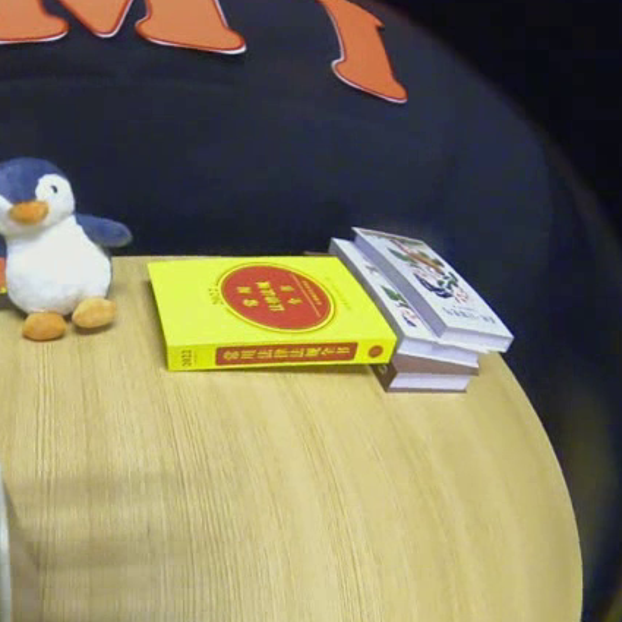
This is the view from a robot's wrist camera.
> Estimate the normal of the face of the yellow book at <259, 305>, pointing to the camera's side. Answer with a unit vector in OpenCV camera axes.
(0.18, -0.79, -0.58)
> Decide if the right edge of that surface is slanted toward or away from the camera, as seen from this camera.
Away from the camera
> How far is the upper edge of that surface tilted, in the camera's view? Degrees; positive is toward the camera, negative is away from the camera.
-54
